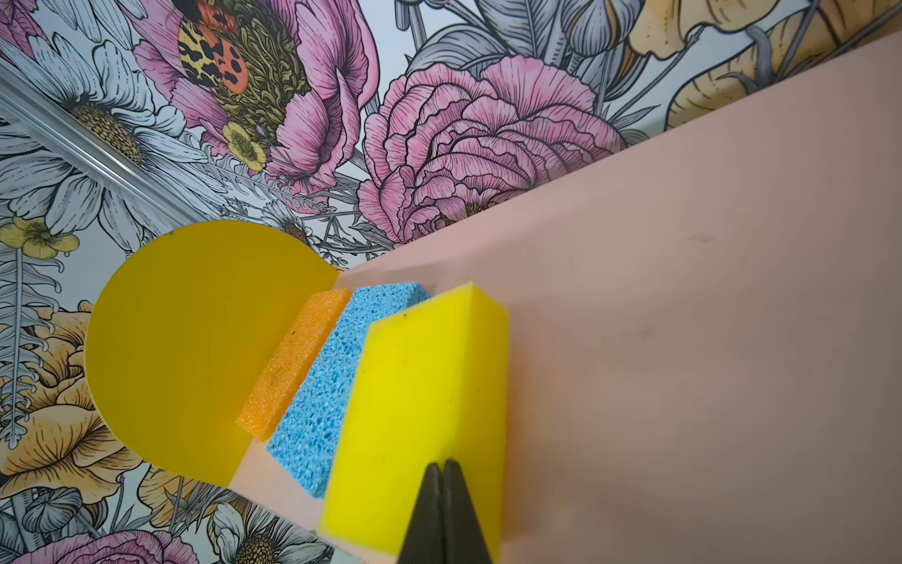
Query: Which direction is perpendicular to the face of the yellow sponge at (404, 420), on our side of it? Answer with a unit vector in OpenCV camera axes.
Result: (-0.65, -0.50, -0.57)
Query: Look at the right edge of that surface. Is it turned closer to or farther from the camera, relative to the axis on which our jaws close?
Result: closer to the camera
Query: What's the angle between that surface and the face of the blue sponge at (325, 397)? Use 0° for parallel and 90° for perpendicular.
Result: 6°
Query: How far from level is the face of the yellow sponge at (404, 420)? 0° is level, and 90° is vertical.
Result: 6°
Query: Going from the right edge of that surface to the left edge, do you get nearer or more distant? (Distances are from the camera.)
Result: more distant
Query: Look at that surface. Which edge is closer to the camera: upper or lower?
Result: the lower edge
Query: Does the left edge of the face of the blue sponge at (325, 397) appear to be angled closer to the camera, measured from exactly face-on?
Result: nope
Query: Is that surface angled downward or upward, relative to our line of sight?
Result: upward
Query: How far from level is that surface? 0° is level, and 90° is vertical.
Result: 1°
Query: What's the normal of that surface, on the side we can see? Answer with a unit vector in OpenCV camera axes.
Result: (-0.59, -0.59, -0.55)
